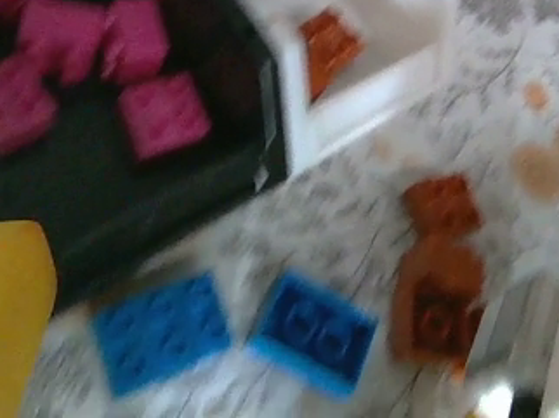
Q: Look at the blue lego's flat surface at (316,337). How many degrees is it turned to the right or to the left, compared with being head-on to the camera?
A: 21 degrees to the right
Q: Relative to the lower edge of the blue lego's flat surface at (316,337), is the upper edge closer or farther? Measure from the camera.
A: farther
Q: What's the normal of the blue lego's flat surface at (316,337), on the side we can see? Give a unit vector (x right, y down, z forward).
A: (0.32, -0.31, -0.90)
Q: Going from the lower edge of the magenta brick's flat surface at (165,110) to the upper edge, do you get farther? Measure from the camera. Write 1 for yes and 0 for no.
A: 1
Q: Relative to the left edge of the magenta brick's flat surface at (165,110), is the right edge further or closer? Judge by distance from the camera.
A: further
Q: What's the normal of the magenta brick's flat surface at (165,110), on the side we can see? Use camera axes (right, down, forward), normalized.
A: (0.30, -0.23, -0.93)
